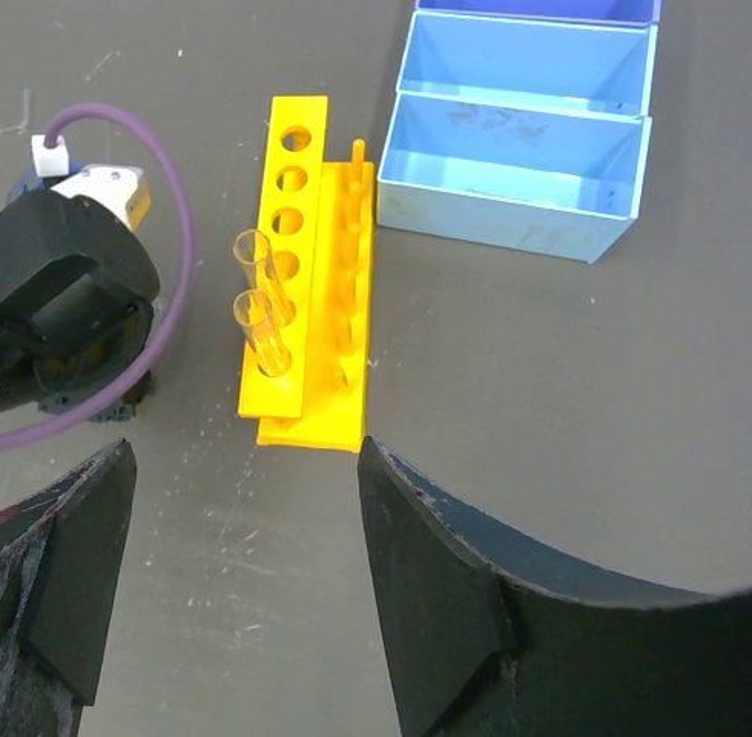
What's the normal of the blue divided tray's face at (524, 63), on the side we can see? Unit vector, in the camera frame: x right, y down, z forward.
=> x=-0.19, y=0.94, z=-0.29
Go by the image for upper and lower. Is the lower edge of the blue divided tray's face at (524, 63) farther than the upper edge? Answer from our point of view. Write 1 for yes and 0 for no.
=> 1
